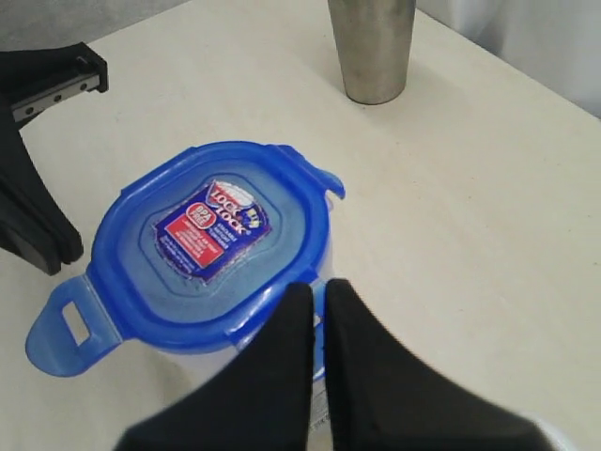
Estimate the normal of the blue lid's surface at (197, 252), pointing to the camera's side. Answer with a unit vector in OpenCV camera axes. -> (-0.22, -0.51, -0.83)
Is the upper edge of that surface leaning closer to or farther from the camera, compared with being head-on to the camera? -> Farther from the camera
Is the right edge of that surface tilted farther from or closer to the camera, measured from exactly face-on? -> Closer to the camera
